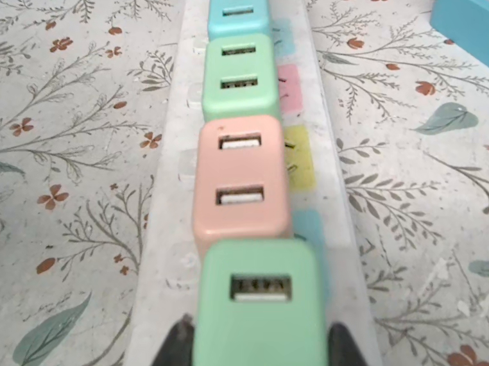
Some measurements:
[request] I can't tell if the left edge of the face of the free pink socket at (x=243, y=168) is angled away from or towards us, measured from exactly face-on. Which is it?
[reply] Away from us.
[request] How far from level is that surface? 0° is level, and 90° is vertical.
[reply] 1 degree.
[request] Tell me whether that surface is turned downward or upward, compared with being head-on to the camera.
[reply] Upward.
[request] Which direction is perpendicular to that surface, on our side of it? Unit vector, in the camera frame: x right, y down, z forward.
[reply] (-0.12, -0.59, -0.80)
